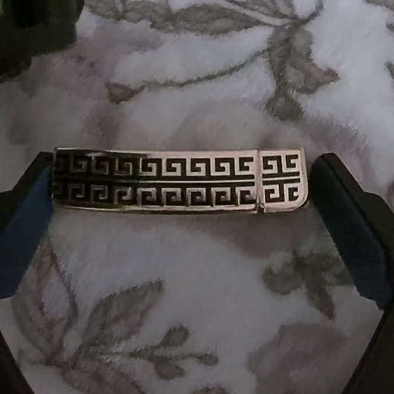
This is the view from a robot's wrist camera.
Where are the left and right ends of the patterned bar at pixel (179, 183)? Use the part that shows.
(52, 181) and (306, 174)
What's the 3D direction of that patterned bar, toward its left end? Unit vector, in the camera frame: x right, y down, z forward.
x=-1.00, y=0.04, z=-0.01
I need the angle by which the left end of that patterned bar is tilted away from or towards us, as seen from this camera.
3° away
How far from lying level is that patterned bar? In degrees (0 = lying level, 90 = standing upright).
1°
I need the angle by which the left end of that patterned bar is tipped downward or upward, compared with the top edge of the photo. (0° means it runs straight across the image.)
1° down
